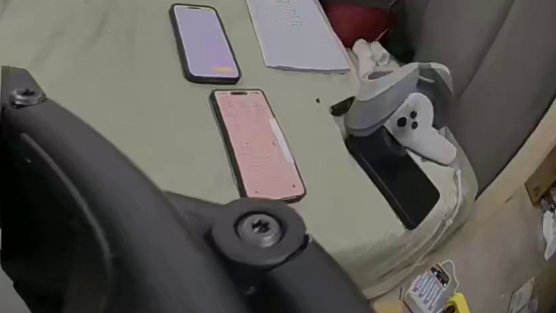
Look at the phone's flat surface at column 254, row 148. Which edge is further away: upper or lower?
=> Upper.
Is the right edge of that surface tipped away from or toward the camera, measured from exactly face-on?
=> Away.
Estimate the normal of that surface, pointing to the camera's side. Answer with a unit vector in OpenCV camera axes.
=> [0.45, -0.57, -0.69]
